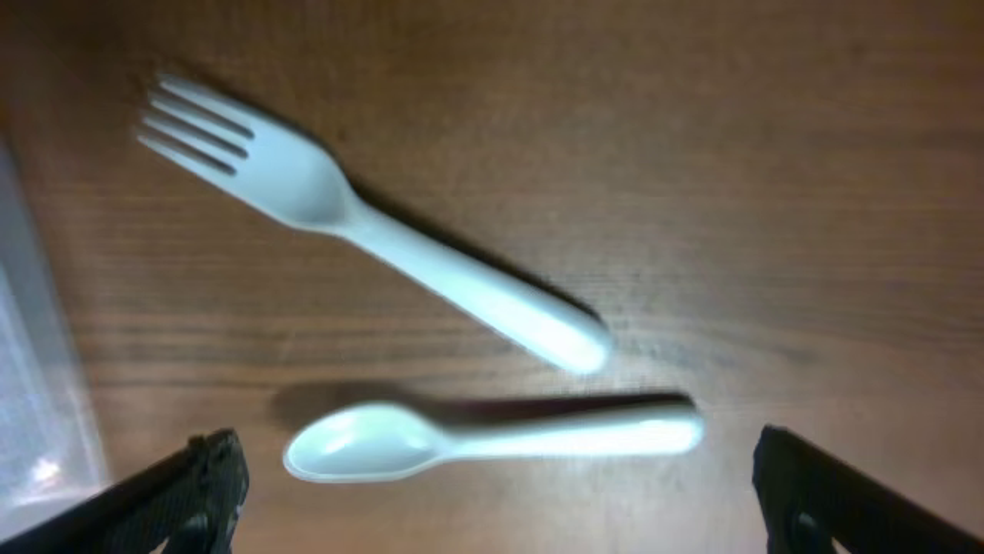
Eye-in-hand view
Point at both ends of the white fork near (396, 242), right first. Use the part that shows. (604, 363) and (148, 97)
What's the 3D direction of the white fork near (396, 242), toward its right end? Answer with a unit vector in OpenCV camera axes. (0.82, 0.49, 0.29)
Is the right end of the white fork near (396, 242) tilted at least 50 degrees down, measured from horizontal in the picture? No.
